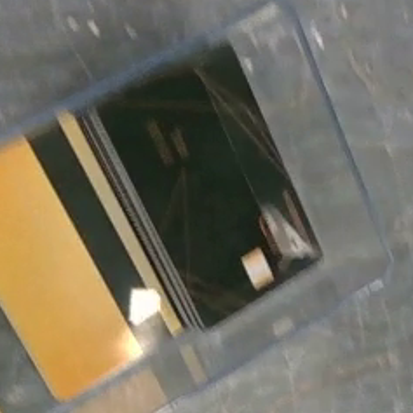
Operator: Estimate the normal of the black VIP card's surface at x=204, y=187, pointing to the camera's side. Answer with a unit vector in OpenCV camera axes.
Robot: [0.37, -0.03, -0.93]
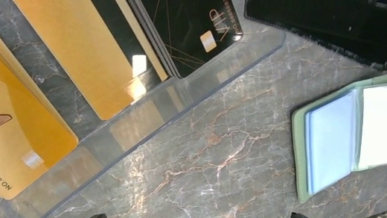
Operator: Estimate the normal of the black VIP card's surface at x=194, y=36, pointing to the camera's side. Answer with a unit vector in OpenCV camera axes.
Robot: [0.44, 0.22, -0.87]
